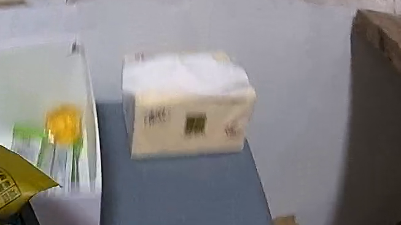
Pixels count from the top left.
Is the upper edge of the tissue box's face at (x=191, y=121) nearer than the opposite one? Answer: yes
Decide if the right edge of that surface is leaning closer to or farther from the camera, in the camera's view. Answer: farther from the camera
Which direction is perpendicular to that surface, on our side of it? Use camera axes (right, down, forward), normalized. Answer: (0.27, 0.60, -0.75)
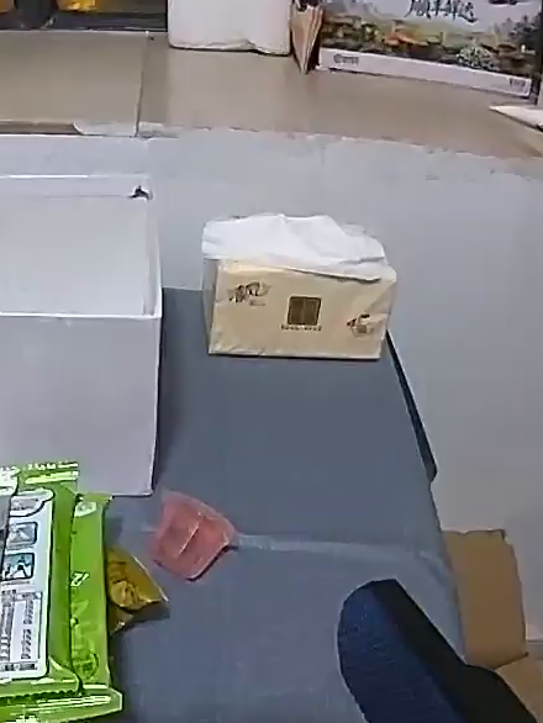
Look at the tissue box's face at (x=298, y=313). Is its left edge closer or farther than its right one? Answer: closer
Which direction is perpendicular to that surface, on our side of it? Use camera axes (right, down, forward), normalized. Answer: (0.12, 0.57, -0.81)
